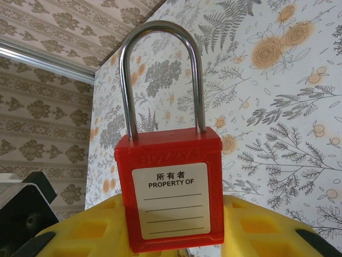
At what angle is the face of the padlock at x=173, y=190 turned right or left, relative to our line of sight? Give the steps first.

Normal (right, down, forward): [0.01, 0.27, -0.96]
Result: 2 degrees right

